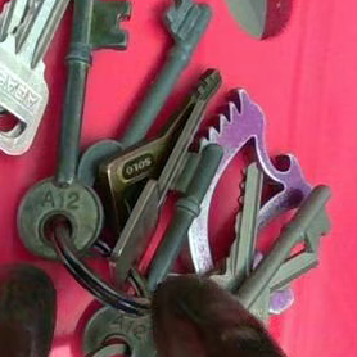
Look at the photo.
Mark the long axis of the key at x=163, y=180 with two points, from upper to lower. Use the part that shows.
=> x=218, y=72 and x=112, y=280
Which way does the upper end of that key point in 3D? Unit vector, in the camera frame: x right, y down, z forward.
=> x=0.37, y=-0.77, z=0.52
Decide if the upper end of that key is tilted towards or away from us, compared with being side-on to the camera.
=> Away.
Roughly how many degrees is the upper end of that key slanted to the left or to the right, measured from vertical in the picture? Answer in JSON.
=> {"direction": "right", "degrees": 27}
